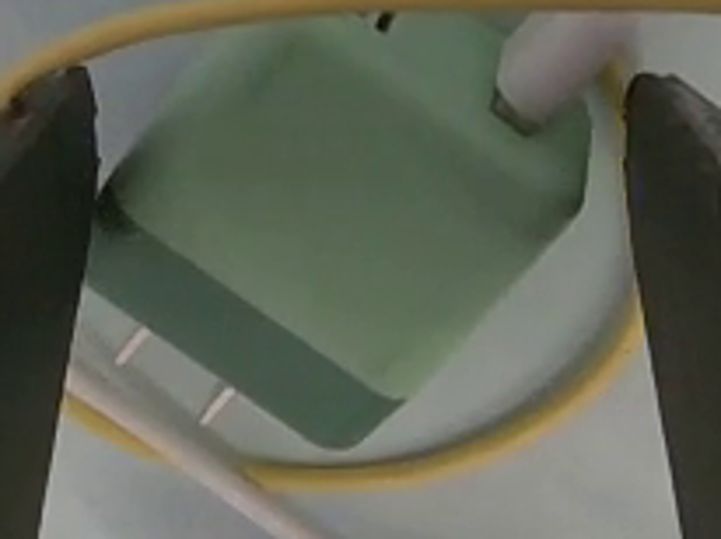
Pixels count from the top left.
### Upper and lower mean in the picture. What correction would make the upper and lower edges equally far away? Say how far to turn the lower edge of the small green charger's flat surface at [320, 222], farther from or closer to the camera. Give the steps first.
Normal (right, down, forward): (-0.20, 0.53, -0.83)
Result: Turn it 31 degrees closer to the camera.

